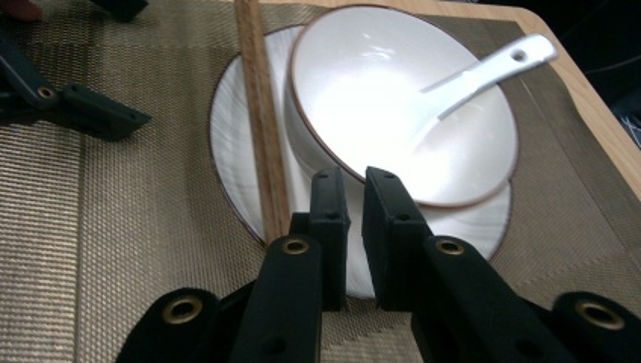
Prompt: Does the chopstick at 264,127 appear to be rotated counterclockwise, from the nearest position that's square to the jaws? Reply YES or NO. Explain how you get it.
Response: Ends: upper 246,0; lower 280,241
Axis, lower to upper (right, down, forward): (-0.18, -0.91, 0.37)
Fingers: (-0.01, -0.31, 0.95)
Result: YES

